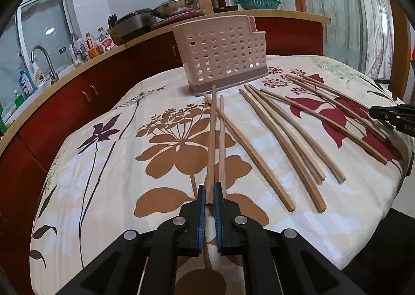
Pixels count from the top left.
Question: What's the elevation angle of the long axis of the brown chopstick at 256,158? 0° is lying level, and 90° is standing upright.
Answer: 1 degree.

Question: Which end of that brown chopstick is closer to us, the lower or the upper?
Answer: Lower.

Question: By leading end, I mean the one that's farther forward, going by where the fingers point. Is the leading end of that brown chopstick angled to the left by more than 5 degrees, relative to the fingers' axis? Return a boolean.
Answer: True

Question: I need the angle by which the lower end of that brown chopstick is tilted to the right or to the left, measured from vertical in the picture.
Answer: Right by 37 degrees.

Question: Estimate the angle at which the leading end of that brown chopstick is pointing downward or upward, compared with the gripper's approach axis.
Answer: Up by 27 degrees.

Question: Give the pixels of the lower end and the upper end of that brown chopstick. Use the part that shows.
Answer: 293,211 and 216,107

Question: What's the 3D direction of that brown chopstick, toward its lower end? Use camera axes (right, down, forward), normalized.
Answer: [0.32, 0.63, -0.71]

